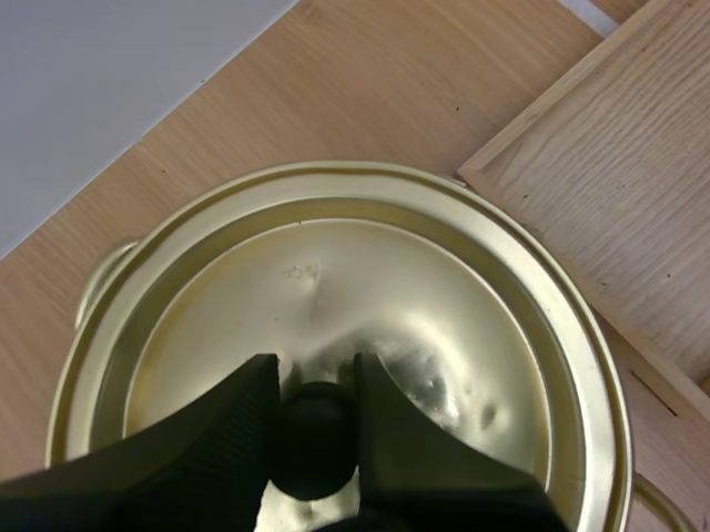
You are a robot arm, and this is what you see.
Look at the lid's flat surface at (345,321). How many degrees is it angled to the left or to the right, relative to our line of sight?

0 degrees

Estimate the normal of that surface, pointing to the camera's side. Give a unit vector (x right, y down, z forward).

(0.02, -0.06, -1.00)

